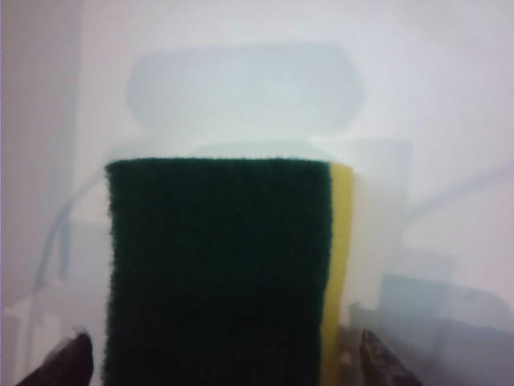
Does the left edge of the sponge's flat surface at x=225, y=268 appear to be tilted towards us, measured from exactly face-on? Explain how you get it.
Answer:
Normal (right, down, forward): (-0.40, 0.02, -0.92)
Result: No.
